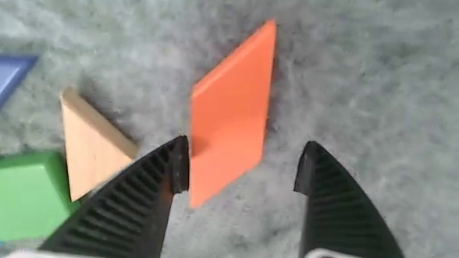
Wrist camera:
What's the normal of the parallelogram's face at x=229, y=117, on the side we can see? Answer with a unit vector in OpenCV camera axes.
(0.09, 0.52, -0.85)
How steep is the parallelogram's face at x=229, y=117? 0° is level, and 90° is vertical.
4 degrees
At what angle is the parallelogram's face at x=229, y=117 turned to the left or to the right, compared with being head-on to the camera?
6 degrees right
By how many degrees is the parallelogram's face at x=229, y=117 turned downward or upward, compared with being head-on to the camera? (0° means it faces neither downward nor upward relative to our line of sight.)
30 degrees down
